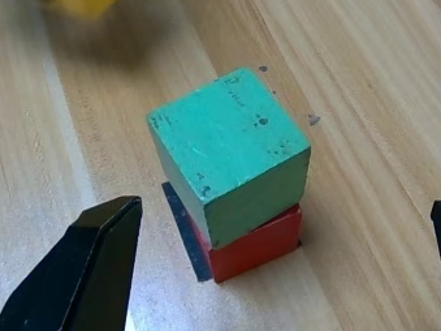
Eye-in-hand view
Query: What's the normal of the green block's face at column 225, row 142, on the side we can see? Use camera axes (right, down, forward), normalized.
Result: x=-0.08, y=-0.55, z=-0.83
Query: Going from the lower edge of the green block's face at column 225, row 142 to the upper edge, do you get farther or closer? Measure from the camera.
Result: farther
